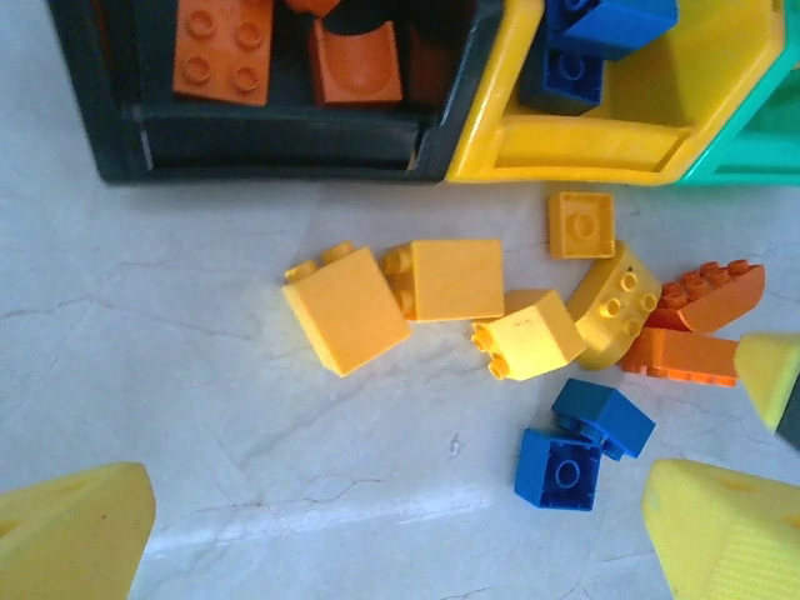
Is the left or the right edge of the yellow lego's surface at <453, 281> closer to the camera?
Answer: the left edge
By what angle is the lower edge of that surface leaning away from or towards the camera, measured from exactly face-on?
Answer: 2° towards the camera
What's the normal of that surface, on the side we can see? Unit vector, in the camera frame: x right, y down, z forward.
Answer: x=0.35, y=0.00, z=-0.94
